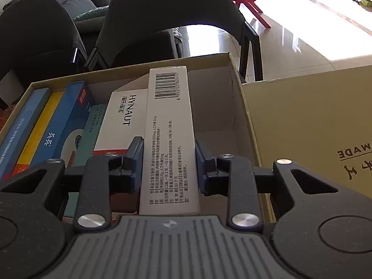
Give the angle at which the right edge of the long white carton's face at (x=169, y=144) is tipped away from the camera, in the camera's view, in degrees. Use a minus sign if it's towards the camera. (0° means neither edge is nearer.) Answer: -6
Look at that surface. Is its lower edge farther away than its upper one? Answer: No
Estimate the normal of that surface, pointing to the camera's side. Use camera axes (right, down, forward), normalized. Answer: (-0.04, -0.63, -0.78)
